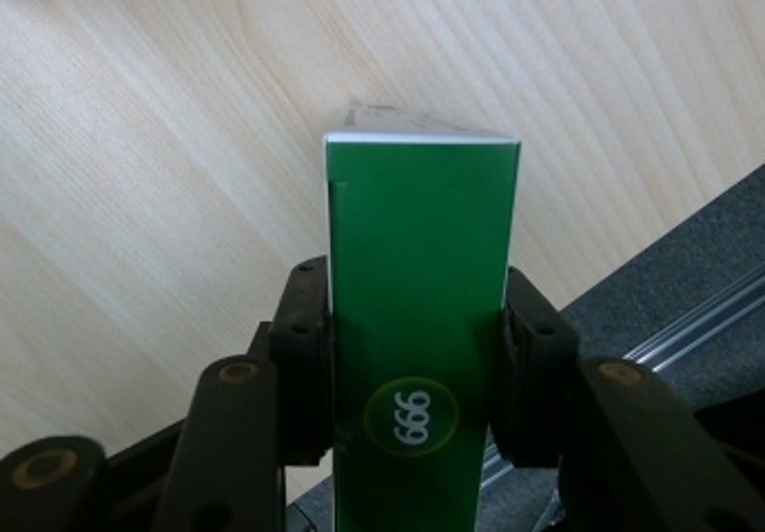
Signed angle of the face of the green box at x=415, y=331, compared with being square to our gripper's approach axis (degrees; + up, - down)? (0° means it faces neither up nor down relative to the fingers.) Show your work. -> Normal (right, down, forward): x=0.06, y=0.33, z=-0.94
Fingers: x=-0.05, y=-0.30, z=0.95
Result: -2
